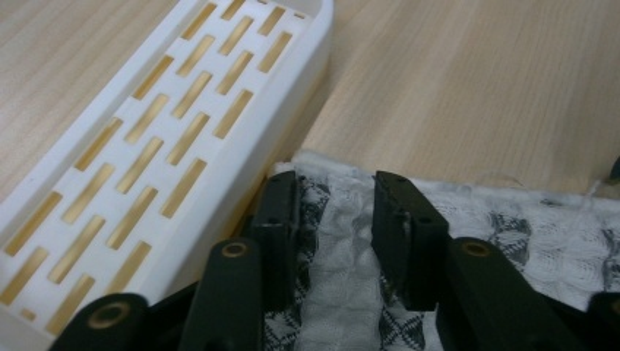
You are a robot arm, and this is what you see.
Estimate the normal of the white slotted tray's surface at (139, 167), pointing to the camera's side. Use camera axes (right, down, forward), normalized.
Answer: (0.01, -0.36, -0.93)
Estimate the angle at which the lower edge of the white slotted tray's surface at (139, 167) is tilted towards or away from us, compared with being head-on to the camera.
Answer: 25 degrees towards us
